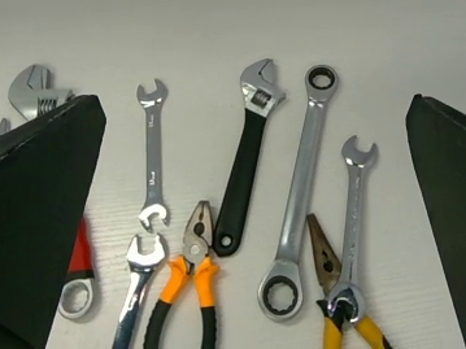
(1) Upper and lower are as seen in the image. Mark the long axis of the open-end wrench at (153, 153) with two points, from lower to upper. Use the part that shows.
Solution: (154, 231) and (153, 79)
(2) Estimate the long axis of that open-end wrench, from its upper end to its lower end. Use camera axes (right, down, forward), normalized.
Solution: x=0.10, y=0.93, z=-0.35
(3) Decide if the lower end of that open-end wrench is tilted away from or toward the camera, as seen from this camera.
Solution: Toward
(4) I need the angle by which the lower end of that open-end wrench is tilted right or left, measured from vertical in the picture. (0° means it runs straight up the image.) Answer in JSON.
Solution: {"direction": "right", "degrees": 1}
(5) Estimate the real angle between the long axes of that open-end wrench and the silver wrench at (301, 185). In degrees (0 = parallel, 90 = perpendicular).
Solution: 21°
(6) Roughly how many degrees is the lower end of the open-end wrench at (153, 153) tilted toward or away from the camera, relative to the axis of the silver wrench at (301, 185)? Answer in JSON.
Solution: {"direction": "toward", "degrees": 6}
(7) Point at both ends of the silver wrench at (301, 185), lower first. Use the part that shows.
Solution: (275, 319) and (325, 66)
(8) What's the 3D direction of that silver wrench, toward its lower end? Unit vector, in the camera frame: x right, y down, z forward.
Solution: x=-0.25, y=0.92, z=-0.30
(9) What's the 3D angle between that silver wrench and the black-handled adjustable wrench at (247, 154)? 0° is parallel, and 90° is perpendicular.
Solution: 2°
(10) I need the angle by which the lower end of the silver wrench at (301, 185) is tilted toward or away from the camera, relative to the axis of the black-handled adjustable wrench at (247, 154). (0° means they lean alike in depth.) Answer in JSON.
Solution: {"direction": "toward", "degrees": 1}
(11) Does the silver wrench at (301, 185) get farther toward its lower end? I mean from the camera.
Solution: No
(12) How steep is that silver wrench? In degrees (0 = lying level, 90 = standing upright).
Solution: 0°
